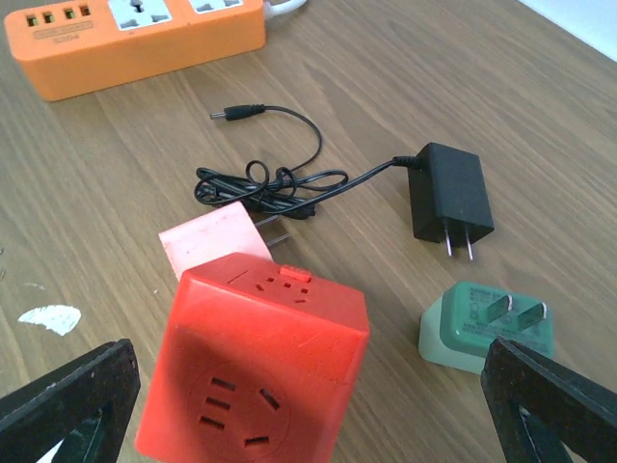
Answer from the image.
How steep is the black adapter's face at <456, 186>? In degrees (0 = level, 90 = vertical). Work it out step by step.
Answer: Normal (right, down, forward): [0.21, -0.46, -0.86]
Up: [0.07, -0.47, -0.88]
Result: 8 degrees
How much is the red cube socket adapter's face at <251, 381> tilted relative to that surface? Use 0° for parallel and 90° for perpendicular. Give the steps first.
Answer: Normal (right, down, forward): [-0.05, 0.06, -1.00]
Other normal: [0.21, -0.46, -0.86]
Result: 35 degrees
